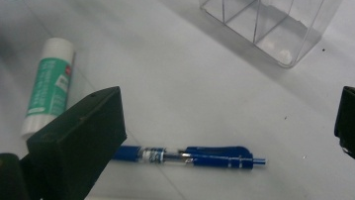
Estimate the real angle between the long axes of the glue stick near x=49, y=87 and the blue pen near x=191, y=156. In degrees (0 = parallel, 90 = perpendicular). 79 degrees
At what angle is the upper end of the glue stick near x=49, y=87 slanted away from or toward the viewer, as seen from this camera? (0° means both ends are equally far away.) away by 31 degrees
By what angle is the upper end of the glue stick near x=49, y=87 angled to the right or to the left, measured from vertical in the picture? right by 17 degrees
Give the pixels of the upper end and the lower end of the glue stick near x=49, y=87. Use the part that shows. x=64, y=39 and x=33, y=138
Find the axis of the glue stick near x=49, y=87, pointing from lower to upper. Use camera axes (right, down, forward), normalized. x=-0.07, y=-0.87, z=0.48
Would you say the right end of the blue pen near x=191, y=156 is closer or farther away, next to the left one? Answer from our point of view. closer
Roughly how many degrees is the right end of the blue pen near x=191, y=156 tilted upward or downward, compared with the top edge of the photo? down by 2 degrees
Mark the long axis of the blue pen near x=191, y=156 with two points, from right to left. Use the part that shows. x=266, y=159 and x=114, y=153
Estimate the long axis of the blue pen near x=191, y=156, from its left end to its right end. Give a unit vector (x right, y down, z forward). x=0.97, y=0.01, z=-0.24
